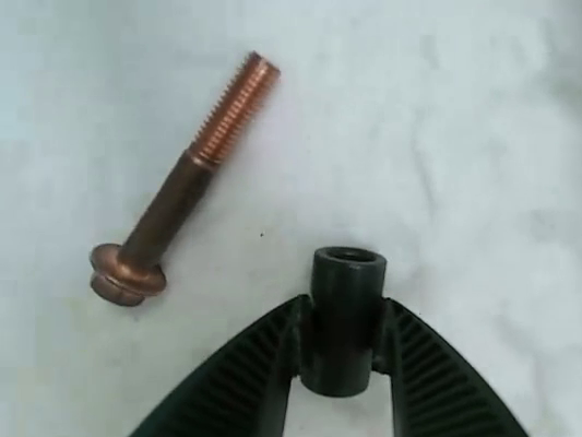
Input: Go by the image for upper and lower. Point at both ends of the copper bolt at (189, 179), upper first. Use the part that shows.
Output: (266, 59) and (110, 301)
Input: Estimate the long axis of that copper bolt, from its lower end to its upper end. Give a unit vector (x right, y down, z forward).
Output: (0.57, -0.78, -0.25)
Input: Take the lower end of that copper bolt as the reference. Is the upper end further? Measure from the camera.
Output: no
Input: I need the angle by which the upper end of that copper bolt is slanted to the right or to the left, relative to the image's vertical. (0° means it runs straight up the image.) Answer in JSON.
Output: {"direction": "right", "degrees": 33}
